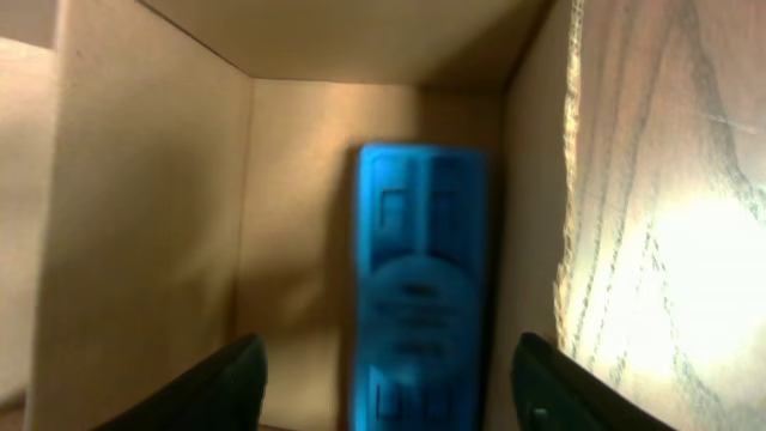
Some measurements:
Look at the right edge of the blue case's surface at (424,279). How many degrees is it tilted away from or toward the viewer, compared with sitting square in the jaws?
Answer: toward by 6 degrees
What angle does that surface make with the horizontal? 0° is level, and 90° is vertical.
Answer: 2 degrees
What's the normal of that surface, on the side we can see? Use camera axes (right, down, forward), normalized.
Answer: (-0.11, 0.01, -0.99)
